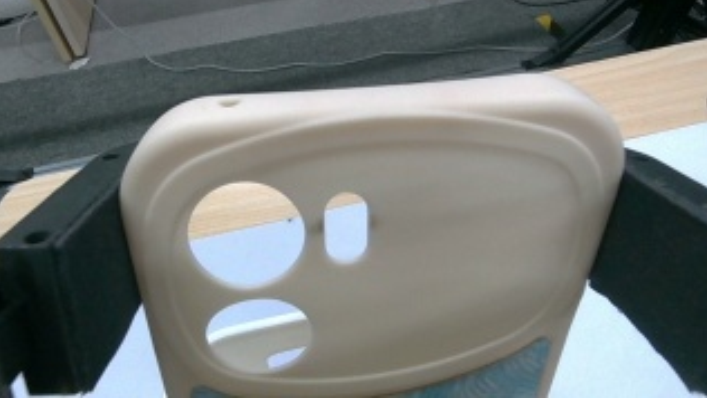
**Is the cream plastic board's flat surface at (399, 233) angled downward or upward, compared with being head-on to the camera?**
down

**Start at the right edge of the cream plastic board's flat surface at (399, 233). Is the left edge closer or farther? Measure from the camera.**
closer

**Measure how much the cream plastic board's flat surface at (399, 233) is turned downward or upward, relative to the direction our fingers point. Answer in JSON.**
{"direction": "down", "degrees": 5}

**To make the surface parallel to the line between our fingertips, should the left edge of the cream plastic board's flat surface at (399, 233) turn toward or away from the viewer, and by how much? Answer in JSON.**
{"turn": "away", "degrees": 4}

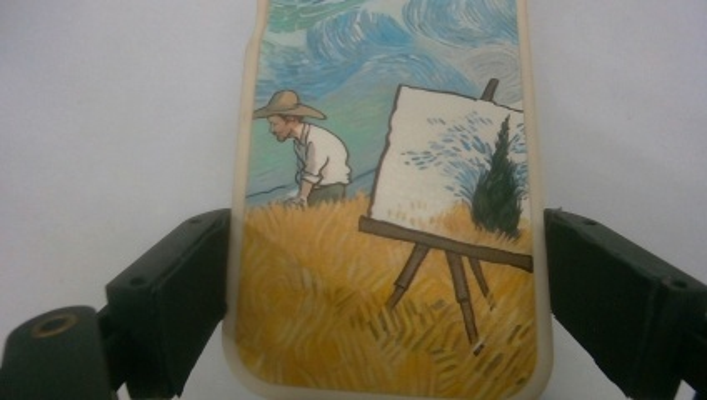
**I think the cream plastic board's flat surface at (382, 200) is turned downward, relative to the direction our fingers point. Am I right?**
no

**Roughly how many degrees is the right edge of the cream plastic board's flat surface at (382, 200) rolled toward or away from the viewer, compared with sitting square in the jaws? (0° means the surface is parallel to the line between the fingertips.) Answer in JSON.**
{"direction": "away", "degrees": 1}

